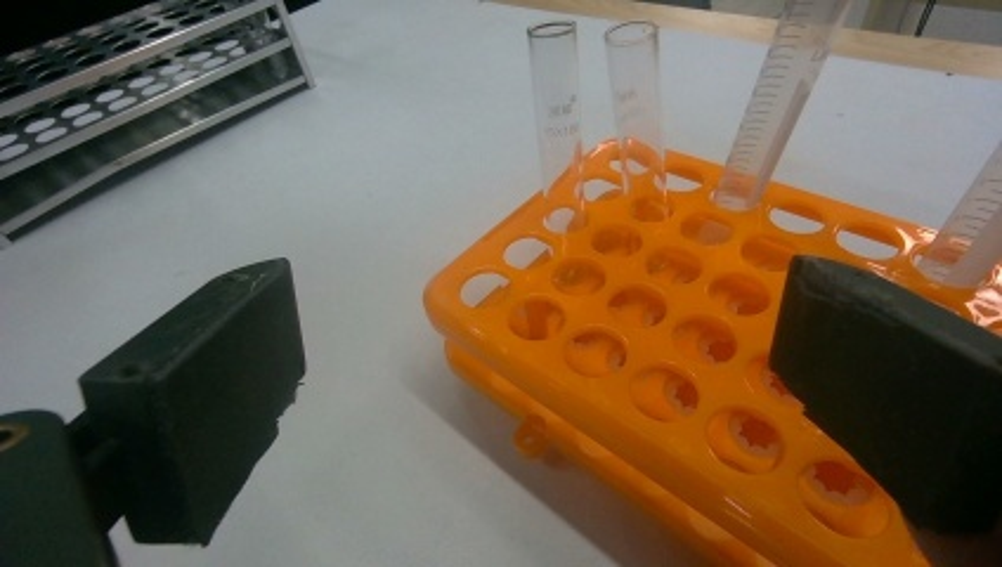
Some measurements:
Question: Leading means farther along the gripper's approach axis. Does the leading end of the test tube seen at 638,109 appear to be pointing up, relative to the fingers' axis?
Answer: no

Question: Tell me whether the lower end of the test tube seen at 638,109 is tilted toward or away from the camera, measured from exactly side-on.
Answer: away from the camera

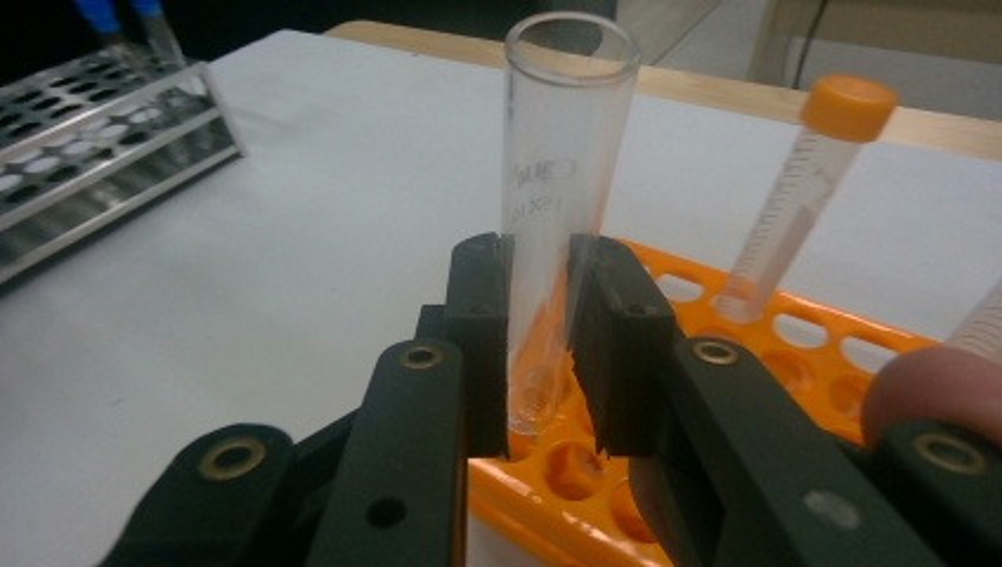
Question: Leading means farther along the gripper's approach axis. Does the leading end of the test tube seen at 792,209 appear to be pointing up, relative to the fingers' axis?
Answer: no

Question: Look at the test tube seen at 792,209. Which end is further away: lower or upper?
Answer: the lower end

